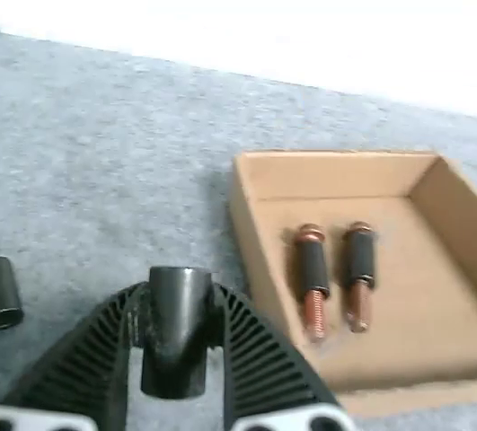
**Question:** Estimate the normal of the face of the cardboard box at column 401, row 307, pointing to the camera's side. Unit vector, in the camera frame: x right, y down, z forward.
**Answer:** [0.19, -0.69, -0.69]

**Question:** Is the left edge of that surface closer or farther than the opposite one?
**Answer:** closer

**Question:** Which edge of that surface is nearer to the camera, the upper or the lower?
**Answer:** lower

